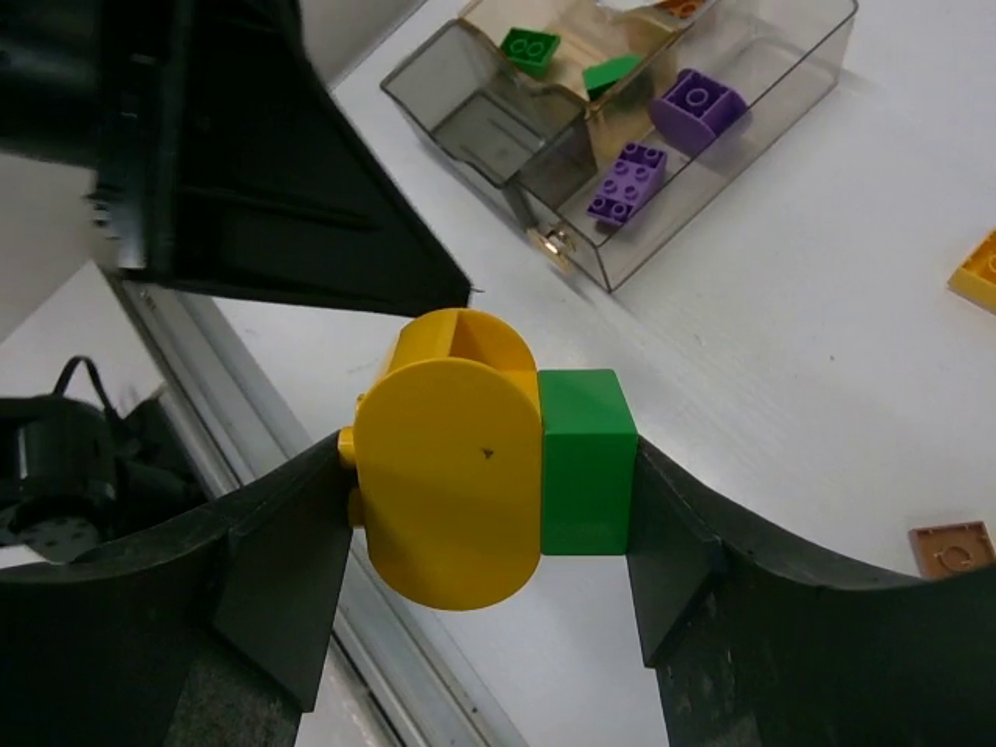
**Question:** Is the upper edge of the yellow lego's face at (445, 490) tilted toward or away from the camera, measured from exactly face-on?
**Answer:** toward

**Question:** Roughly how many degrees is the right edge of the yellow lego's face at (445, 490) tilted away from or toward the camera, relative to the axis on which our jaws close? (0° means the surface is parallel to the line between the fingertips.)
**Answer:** 1° toward

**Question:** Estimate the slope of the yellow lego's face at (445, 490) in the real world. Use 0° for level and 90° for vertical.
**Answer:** 42°

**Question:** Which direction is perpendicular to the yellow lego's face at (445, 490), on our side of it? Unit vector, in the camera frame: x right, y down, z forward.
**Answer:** (-0.04, 0.32, -0.95)

